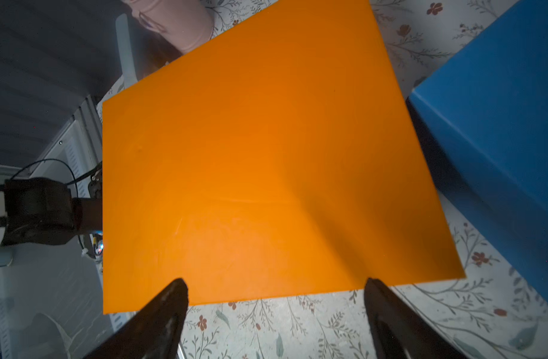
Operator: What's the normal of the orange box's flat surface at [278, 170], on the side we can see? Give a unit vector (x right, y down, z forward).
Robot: [-0.36, -0.13, -0.92]
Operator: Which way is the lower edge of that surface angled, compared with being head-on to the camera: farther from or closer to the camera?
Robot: closer to the camera
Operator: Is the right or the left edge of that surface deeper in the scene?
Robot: the left edge
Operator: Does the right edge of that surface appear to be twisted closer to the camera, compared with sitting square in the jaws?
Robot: yes
